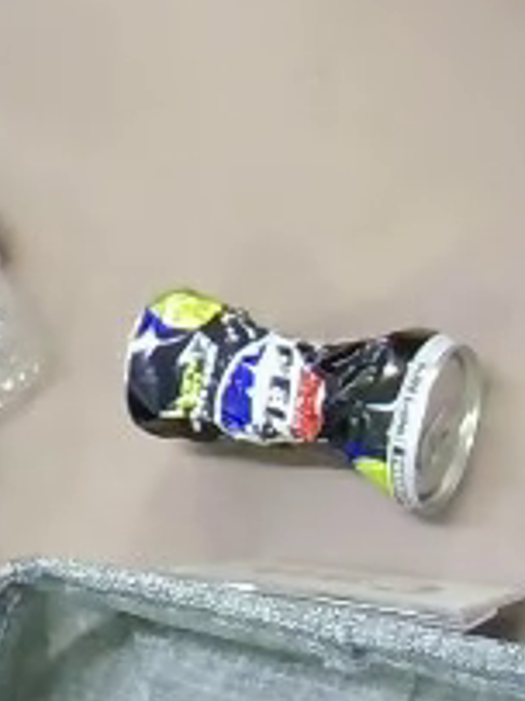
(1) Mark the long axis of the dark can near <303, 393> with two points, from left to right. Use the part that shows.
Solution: <127, 358> and <477, 429>
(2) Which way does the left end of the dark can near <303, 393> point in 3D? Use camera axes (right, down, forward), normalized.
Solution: [-0.82, -0.13, 0.56]
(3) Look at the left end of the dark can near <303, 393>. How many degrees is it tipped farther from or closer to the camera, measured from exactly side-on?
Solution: Farther by 32°.
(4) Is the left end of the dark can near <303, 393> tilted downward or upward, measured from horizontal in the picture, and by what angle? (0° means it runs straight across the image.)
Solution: Up by 11°.
